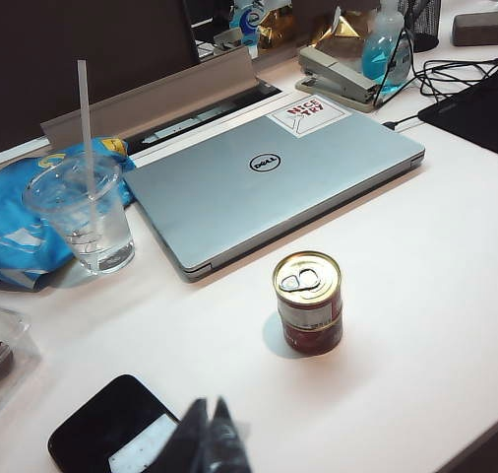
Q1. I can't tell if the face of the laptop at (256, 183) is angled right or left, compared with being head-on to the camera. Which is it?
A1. Left

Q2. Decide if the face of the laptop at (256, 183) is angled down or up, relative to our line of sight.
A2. Up

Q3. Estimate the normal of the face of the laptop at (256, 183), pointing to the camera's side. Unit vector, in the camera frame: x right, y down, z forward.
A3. (-0.16, -0.73, -0.66)

